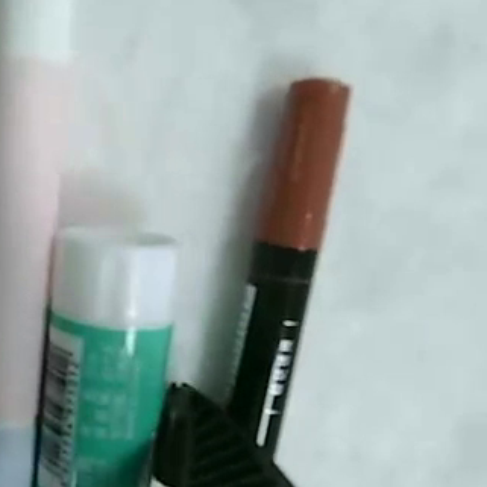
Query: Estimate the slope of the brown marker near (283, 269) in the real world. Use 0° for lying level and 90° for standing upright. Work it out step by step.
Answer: Ends: upper (320, 78); lower (248, 449)
Axis, lower to upper (right, down, forward): [0.15, -0.97, -0.18]
Up: [0.32, 0.24, -0.92]
Result: 1°.
